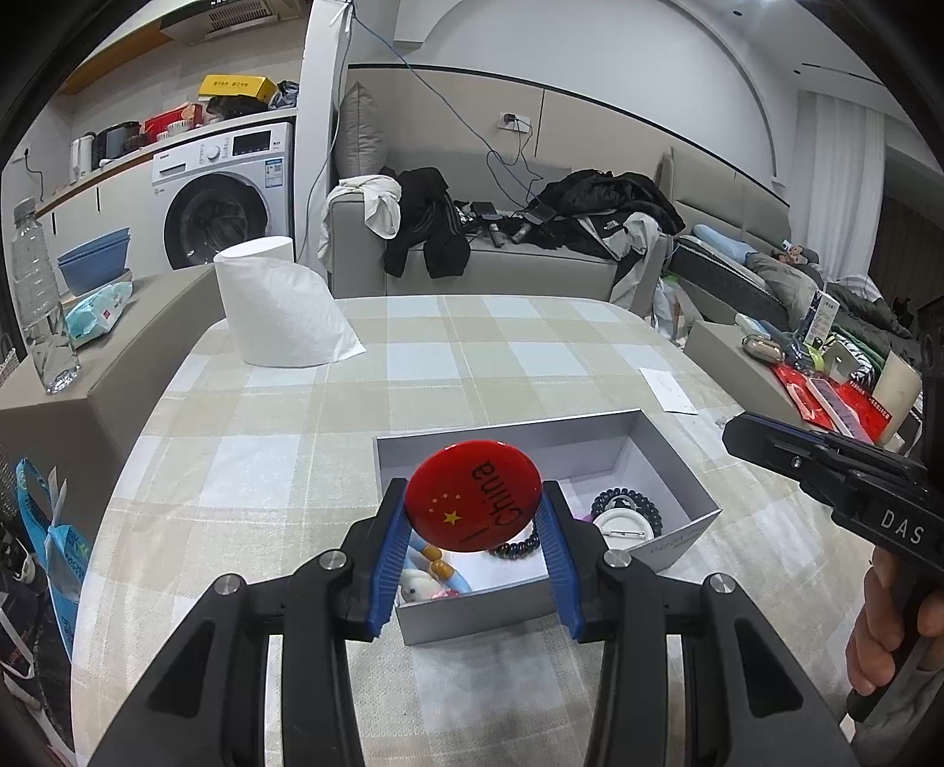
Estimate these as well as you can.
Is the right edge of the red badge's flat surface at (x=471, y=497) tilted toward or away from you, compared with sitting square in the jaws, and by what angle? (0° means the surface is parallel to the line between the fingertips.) Away from me by 7°
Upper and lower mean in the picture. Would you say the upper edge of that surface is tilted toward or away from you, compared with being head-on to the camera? Toward me
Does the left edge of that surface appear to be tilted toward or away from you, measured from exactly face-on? Toward me
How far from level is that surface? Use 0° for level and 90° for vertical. 73°
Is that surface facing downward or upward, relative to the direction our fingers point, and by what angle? Downward by 5°
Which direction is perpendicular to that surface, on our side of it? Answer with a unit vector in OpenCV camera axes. [0.14, 0.30, -0.94]
